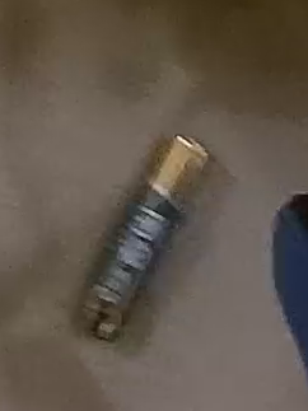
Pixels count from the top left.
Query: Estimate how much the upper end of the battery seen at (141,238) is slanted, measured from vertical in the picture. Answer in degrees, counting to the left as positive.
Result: -27
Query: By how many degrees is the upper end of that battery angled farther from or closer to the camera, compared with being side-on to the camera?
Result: closer by 7 degrees
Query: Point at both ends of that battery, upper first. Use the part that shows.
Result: (190,137) and (89,337)
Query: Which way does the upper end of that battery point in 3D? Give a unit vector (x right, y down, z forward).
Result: [0.44, -0.90, -0.08]
